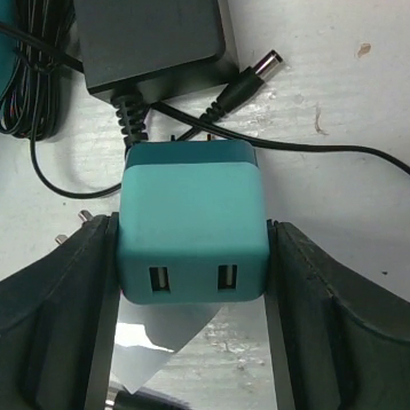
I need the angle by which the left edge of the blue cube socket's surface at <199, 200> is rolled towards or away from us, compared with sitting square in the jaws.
2 deg away from us
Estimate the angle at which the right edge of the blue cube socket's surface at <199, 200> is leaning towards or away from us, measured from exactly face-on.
2 deg towards us
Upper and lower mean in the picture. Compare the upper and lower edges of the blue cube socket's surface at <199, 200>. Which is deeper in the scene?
the upper edge
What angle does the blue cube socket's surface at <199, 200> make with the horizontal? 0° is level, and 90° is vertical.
48 deg
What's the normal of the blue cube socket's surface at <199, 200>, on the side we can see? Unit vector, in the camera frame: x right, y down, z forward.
[-0.02, -0.66, -0.75]
